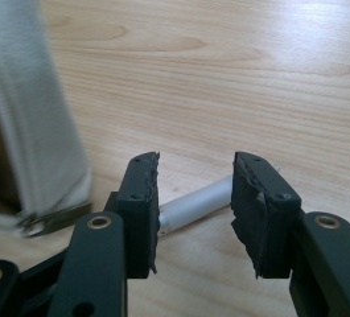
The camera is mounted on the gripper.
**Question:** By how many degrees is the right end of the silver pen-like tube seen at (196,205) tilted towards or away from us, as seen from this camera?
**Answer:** 8 degrees away

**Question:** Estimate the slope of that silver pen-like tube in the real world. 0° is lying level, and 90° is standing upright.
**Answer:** 0 degrees

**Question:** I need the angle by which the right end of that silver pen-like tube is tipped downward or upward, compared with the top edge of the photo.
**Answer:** 26 degrees up

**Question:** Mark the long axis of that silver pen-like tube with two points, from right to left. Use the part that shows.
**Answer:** (237,185) and (154,225)

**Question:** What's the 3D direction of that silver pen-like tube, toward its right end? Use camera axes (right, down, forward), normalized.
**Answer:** x=0.90, y=-0.41, z=0.13

